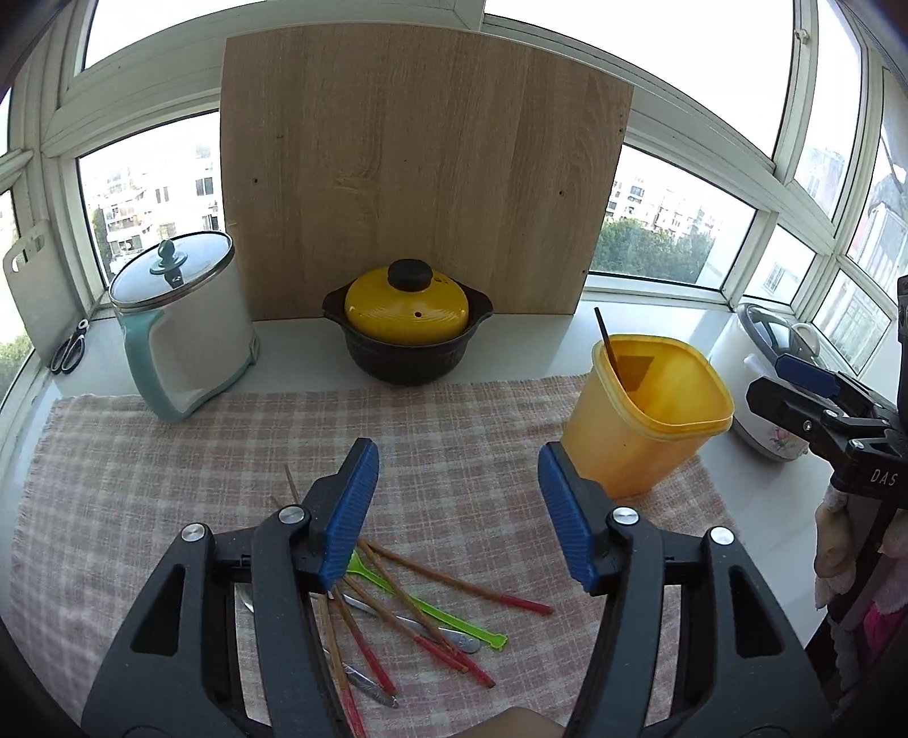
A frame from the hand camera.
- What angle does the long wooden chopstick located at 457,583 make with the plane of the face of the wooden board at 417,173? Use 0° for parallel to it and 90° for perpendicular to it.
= 33 degrees
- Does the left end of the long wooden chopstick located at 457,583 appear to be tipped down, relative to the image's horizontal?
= No
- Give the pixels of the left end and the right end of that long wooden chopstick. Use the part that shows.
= 365,543 and 552,611
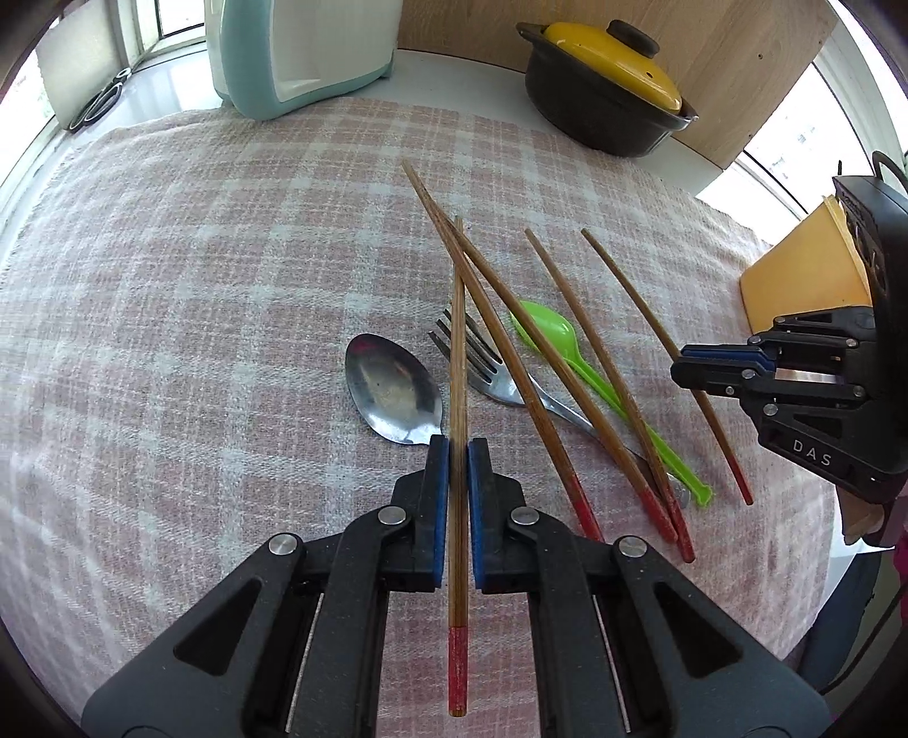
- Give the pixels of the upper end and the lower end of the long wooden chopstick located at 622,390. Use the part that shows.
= 526,228 and 691,562
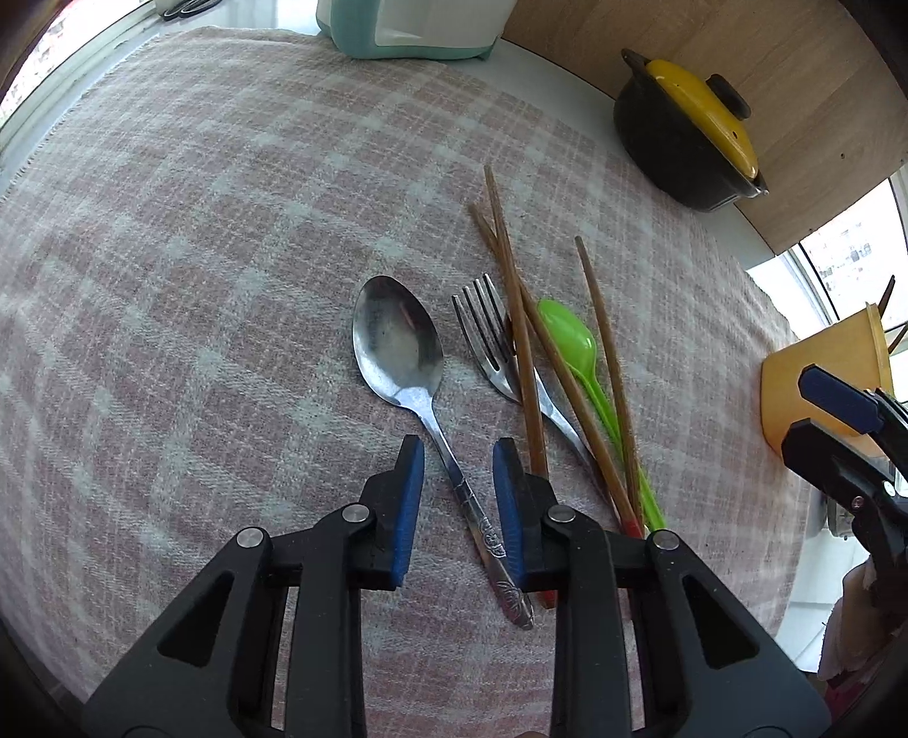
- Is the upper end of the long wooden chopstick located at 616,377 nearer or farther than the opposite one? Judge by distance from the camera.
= Farther
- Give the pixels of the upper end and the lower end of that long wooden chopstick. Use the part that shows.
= 577,236 and 636,521
